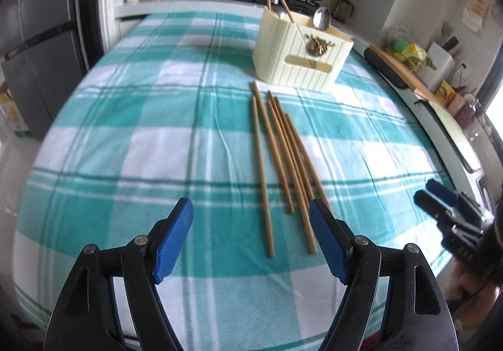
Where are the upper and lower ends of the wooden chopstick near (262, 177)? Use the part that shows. (252, 96) and (271, 257)
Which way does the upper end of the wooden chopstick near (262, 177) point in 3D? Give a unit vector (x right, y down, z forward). (-0.08, -0.86, 0.50)
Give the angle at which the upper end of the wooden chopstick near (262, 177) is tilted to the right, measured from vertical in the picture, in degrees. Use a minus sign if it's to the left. -7
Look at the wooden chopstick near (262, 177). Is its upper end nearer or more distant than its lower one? more distant
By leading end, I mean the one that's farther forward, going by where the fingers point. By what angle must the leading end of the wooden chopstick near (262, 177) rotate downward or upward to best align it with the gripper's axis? turn it 37 degrees down
